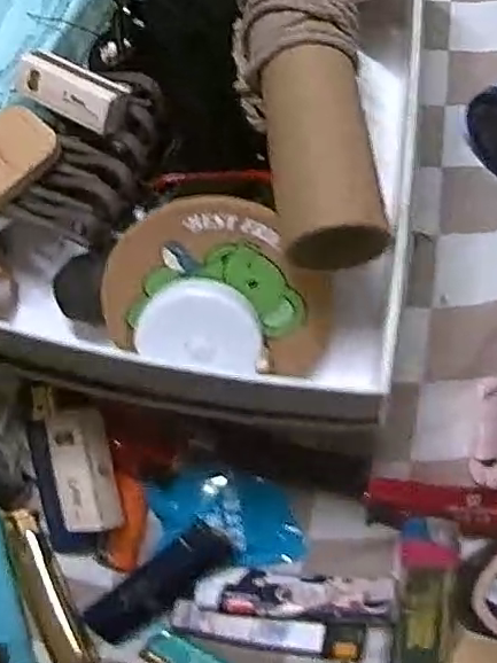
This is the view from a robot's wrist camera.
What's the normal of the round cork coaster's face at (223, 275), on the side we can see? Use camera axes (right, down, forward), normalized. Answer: [-0.04, 0.42, -0.91]
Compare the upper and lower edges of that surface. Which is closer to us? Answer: the upper edge
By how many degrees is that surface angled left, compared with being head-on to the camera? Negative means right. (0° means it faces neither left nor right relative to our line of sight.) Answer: 5
